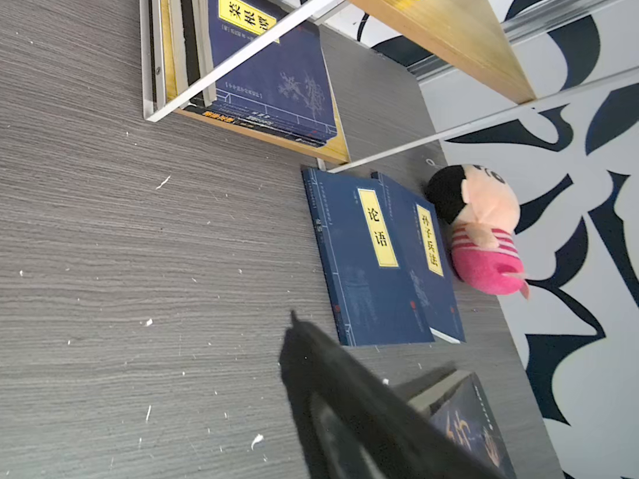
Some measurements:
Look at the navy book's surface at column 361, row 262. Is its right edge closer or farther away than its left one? farther away
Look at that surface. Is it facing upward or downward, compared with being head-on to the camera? up
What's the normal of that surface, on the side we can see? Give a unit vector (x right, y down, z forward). x=0.76, y=-0.21, z=-0.61
